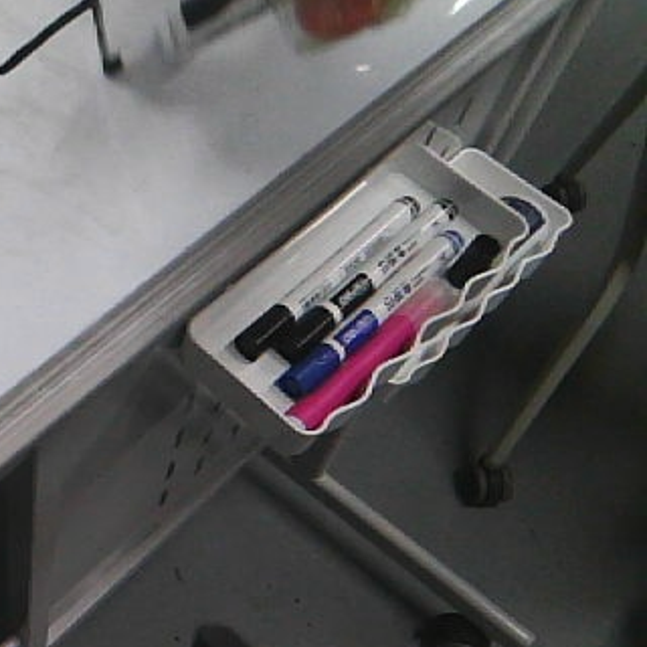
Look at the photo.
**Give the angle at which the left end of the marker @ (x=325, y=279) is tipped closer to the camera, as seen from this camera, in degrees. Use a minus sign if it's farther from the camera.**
39

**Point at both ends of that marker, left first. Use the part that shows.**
(x=239, y=353) and (x=417, y=200)

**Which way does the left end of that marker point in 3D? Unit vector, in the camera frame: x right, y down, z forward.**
x=-0.58, y=0.54, z=-0.60

